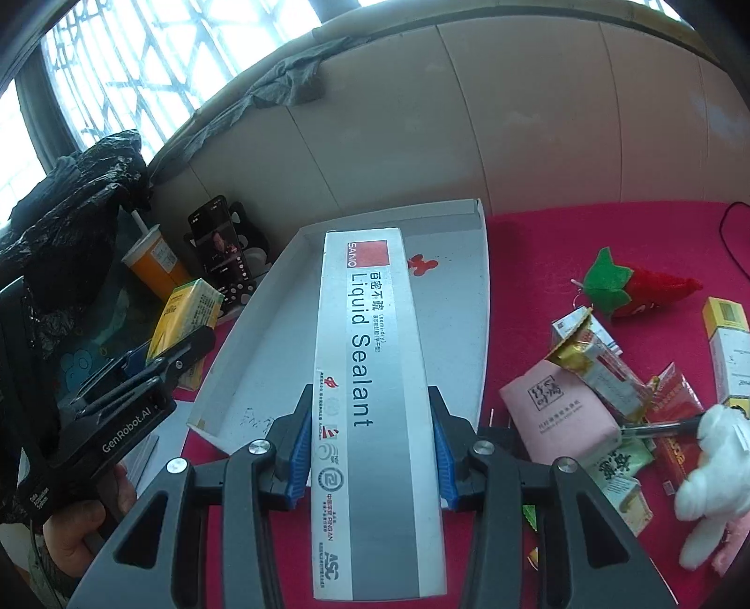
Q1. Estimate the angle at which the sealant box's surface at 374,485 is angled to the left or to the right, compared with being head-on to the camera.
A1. To the left by 2°.

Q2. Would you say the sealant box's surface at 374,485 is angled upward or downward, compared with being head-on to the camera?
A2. Upward.

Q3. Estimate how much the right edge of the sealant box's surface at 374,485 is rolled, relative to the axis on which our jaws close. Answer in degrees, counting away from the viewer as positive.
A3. -3

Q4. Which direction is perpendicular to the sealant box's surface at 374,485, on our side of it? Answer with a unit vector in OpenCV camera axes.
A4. [-0.03, -0.70, -0.71]

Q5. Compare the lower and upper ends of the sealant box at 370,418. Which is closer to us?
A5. The lower end.

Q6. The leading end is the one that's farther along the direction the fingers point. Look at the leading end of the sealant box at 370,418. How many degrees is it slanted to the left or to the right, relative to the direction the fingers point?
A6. To the left by 4°.

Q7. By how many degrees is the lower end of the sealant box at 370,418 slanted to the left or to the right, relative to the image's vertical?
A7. To the right by 3°.

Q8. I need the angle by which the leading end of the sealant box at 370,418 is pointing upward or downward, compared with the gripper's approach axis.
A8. Upward by 36°.

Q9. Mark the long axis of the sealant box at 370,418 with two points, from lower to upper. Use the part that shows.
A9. 382,601 and 361,229

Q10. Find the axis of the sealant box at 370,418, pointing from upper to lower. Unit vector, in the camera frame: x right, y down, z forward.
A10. [0.06, 0.74, -0.67]

